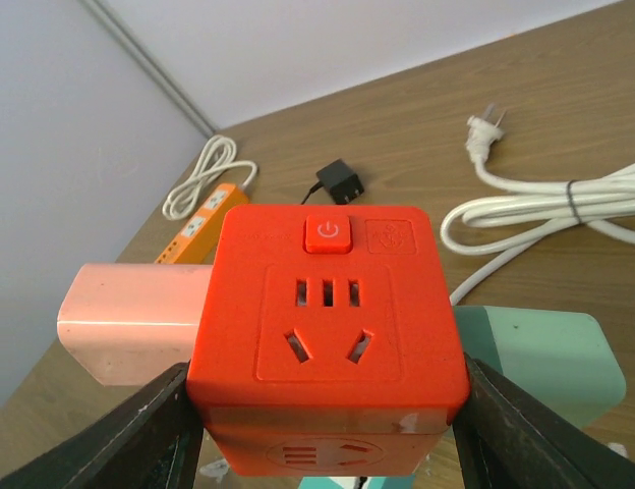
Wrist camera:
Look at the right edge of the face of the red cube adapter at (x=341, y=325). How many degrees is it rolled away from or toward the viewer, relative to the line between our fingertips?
2° away from the viewer
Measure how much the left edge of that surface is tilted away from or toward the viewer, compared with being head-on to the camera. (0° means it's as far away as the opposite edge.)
3° toward the viewer
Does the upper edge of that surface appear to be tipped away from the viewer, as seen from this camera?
Yes
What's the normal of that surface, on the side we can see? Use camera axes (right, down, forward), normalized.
(0.00, -0.64, -0.77)
